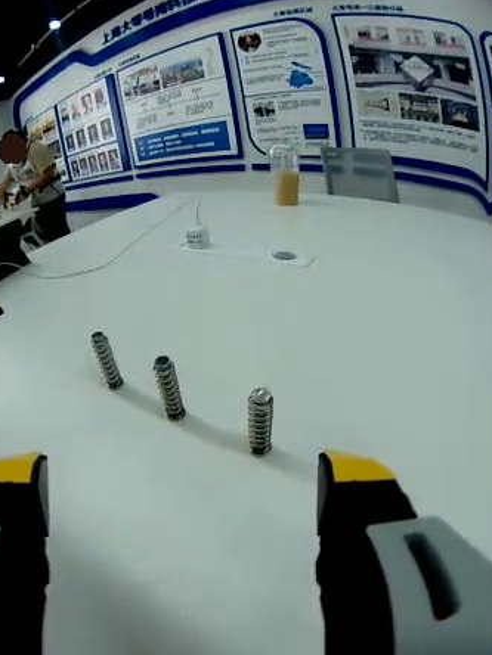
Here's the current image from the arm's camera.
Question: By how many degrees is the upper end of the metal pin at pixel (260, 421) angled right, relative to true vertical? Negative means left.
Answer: 0

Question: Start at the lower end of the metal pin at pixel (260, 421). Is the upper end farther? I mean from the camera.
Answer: No

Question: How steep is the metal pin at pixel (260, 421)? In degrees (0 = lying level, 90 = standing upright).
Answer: 89°

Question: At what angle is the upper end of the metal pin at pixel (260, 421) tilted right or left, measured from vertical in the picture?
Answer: Right by 1°

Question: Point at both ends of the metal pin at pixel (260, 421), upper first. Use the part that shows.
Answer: (260, 388) and (259, 455)

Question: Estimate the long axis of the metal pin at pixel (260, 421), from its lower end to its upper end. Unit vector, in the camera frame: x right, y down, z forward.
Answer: (-0.05, -0.84, -0.55)

